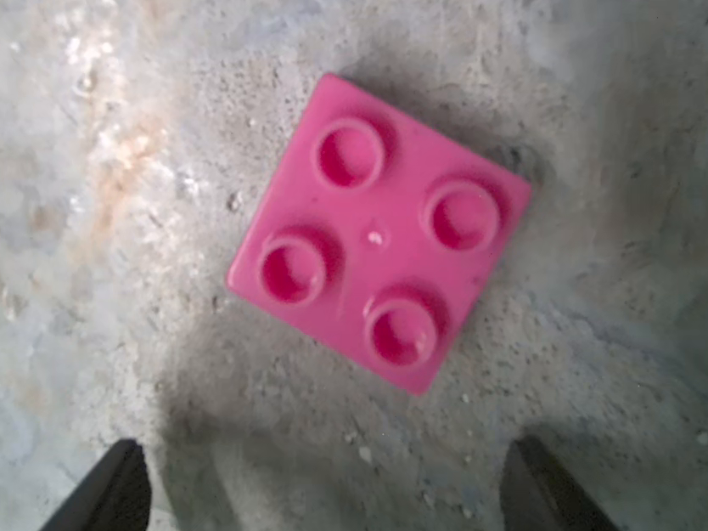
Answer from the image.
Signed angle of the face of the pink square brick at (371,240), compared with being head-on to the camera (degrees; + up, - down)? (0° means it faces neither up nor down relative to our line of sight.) -10
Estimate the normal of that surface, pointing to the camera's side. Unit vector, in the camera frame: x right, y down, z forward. (-0.04, 0.21, -0.98)
